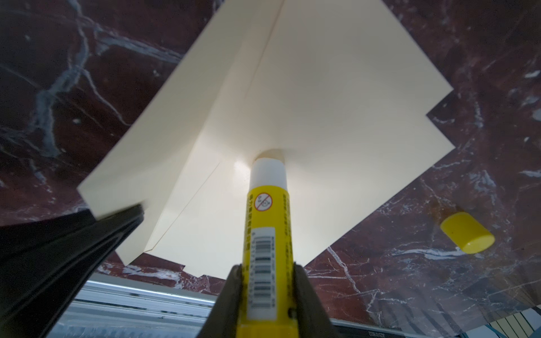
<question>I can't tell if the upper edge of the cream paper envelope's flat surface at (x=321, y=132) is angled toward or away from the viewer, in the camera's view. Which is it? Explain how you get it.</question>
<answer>Normal (right, down, forward): (0.10, 0.58, -0.81)
Result: toward</answer>
